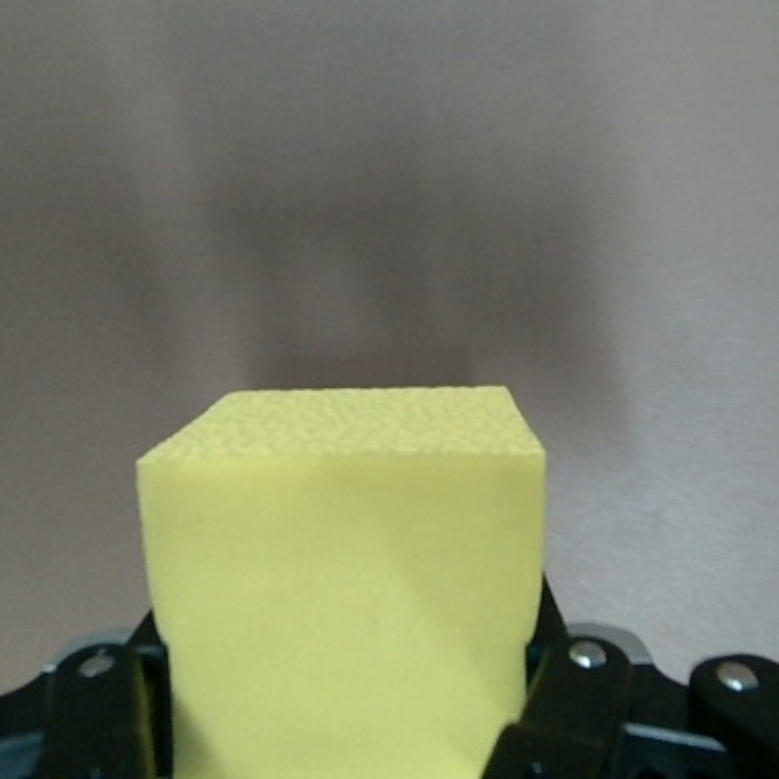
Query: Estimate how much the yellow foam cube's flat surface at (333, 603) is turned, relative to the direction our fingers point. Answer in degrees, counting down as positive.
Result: 1
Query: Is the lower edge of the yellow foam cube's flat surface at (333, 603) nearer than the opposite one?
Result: no
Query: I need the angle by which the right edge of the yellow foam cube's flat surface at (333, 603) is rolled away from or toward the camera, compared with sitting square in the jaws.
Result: 1° toward
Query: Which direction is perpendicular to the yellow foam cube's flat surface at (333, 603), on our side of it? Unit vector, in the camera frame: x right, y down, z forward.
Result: x=-0.04, y=0.26, z=-0.96
